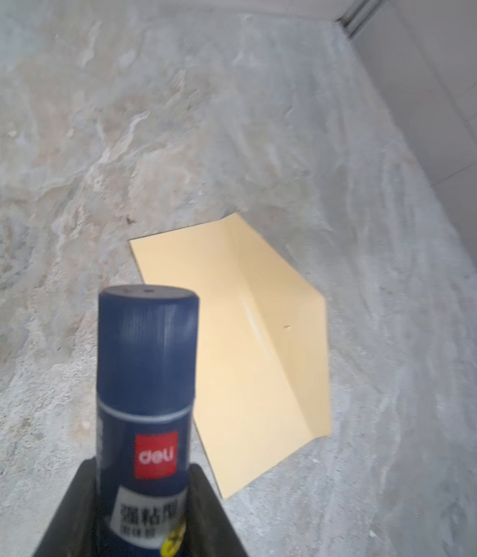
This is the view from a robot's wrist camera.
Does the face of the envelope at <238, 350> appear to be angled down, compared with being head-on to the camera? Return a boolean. False
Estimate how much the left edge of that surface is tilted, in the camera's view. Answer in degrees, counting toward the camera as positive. 37
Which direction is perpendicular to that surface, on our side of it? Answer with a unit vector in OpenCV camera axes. [0.58, -0.34, -0.74]
